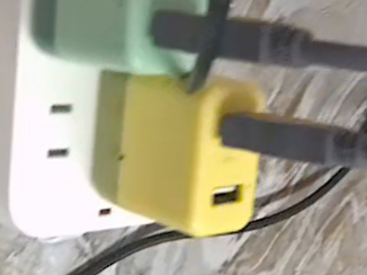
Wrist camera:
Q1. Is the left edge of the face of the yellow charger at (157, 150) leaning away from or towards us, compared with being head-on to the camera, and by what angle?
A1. away from us by 46°

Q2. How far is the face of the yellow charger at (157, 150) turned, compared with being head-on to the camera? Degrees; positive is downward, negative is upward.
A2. 5

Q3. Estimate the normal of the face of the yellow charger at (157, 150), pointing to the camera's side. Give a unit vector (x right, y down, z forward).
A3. (-0.69, 0.05, -0.72)

